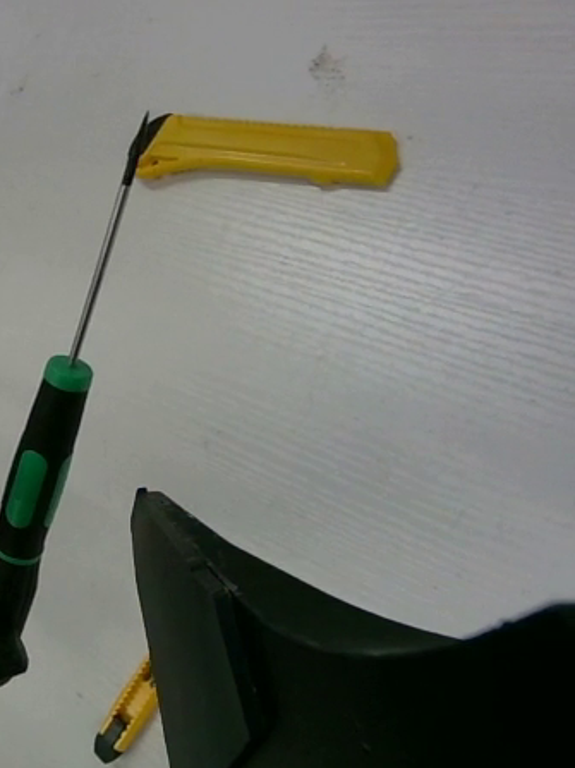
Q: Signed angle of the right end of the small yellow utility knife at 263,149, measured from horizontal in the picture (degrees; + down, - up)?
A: 5
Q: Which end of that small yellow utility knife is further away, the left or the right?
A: left
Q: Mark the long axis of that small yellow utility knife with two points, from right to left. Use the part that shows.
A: 398,161 and 140,137
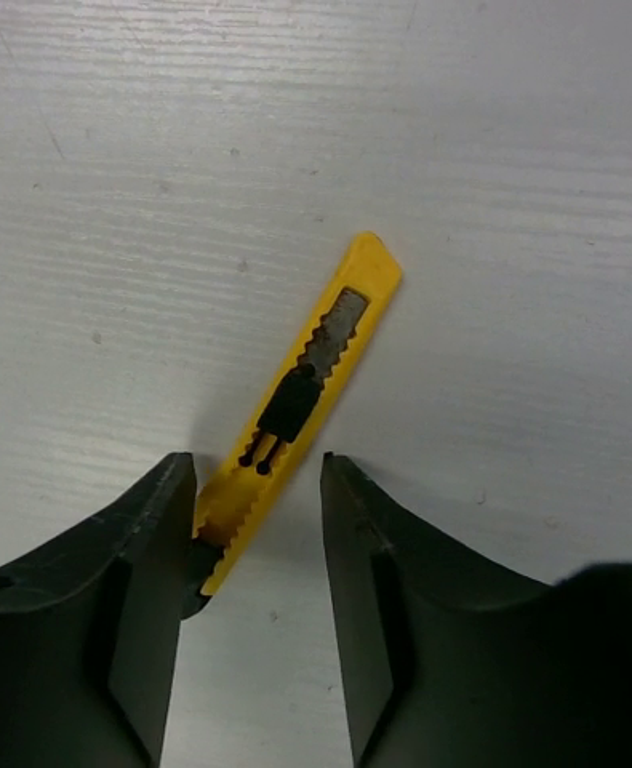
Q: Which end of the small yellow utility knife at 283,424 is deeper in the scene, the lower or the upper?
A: lower
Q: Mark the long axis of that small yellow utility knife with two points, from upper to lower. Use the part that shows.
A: 387,241 and 176,610
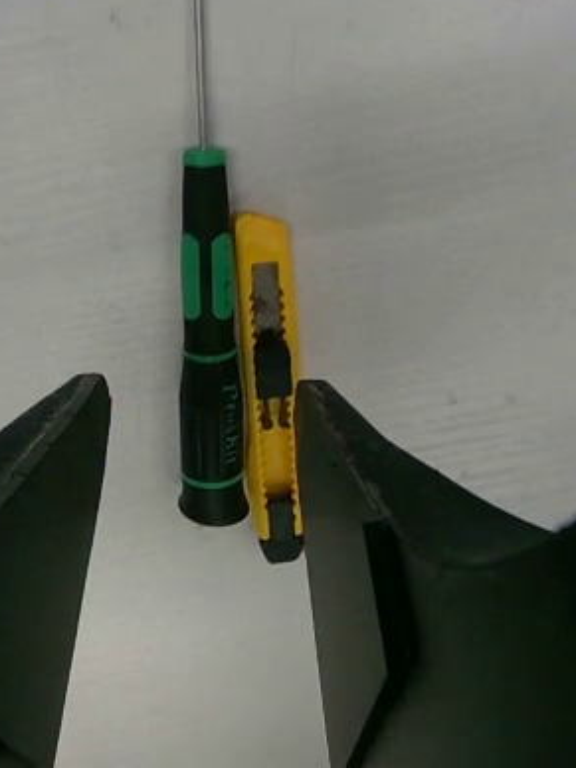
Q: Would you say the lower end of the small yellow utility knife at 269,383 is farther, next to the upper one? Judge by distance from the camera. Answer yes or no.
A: yes
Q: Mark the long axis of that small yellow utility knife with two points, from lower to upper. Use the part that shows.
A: 276,561 and 262,211
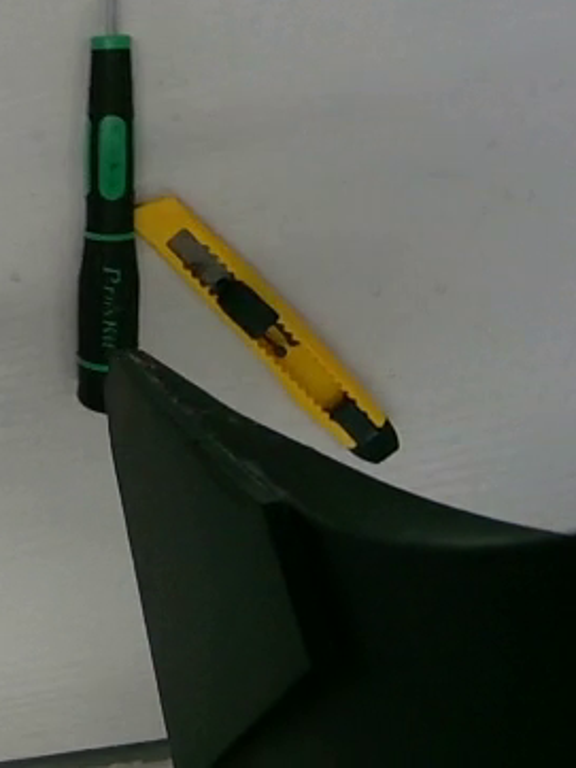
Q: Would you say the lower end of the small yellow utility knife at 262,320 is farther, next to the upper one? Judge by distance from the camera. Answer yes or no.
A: yes
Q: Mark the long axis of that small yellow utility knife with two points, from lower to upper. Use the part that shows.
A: 390,453 and 146,200
